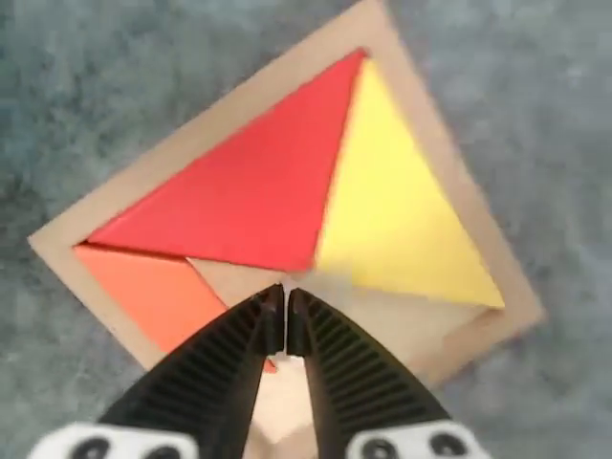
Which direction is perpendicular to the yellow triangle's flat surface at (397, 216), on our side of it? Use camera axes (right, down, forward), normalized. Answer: (0.11, 0.26, -0.96)
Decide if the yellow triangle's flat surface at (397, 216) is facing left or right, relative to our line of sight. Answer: Right.
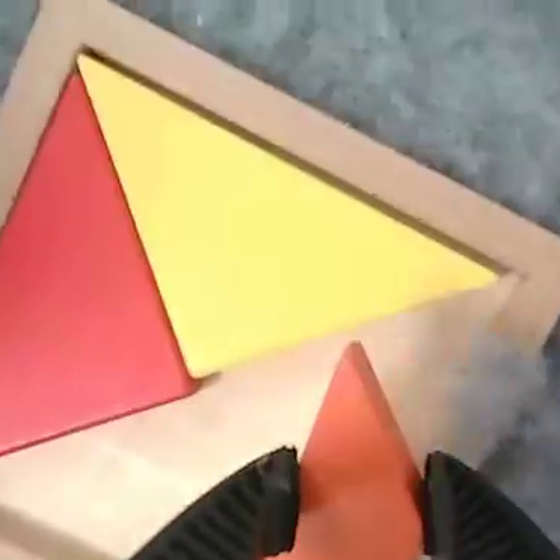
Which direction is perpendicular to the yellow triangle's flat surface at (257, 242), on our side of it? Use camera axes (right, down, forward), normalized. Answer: (-0.11, 0.01, -0.99)
